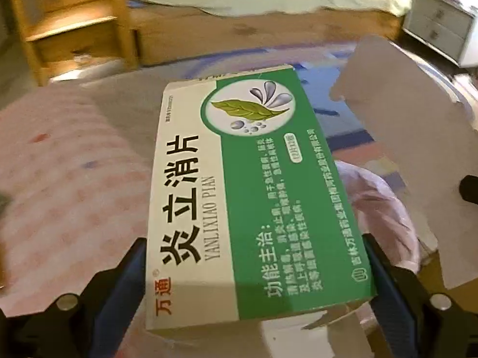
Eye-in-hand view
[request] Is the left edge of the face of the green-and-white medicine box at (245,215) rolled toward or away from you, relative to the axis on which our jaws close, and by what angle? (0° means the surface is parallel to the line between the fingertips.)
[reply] away by 5°
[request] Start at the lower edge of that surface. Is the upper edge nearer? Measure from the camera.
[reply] nope
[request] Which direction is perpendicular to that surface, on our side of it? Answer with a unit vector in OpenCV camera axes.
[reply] x=-0.11, y=-0.64, z=-0.76
